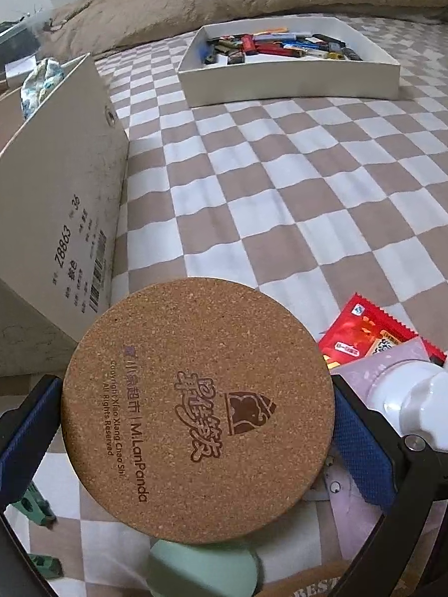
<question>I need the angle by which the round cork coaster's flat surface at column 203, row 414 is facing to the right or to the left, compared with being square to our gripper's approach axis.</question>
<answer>Left by 5°.</answer>
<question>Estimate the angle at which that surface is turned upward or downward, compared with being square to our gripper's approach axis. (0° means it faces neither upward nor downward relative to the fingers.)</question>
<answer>Up by 38°.</answer>
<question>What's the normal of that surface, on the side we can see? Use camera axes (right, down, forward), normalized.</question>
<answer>x=0.03, y=-0.37, z=-0.93</answer>
